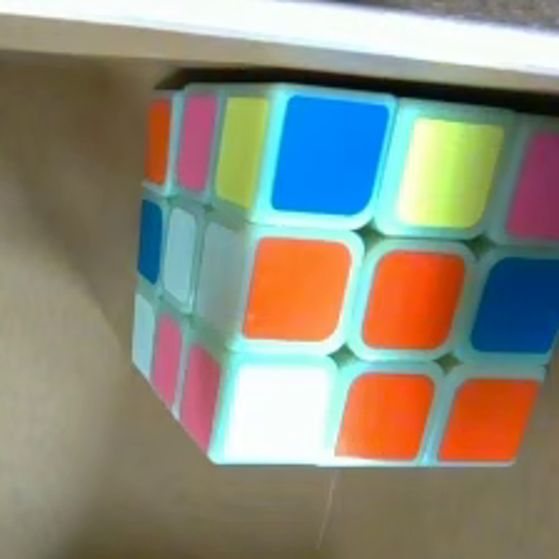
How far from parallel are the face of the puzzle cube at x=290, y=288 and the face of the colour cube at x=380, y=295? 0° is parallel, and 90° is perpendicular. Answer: 1 deg
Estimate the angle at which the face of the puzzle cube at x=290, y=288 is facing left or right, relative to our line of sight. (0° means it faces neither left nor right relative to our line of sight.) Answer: 23 deg right
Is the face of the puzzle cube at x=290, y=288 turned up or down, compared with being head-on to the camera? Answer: down
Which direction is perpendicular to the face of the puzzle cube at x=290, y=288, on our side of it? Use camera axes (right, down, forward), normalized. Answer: x=0.37, y=0.24, z=-0.90
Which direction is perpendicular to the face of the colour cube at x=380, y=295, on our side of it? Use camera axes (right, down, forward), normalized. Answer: x=0.37, y=0.25, z=-0.90
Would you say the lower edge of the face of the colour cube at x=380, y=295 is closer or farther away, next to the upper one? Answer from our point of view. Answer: farther away
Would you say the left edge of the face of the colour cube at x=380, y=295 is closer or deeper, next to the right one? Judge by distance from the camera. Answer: closer
